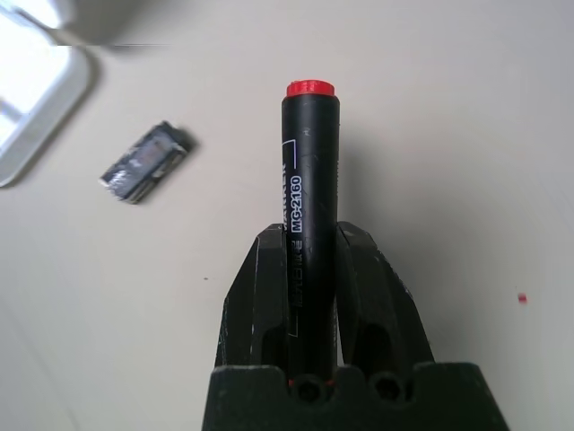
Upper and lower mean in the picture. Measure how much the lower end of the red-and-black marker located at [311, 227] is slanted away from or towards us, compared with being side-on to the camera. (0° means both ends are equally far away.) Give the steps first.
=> Ends: lower [310, 378]; upper [311, 80]
Axis, upper to lower (right, down, forward): x=0.00, y=1.00, z=0.05
Result: Away by 6 deg
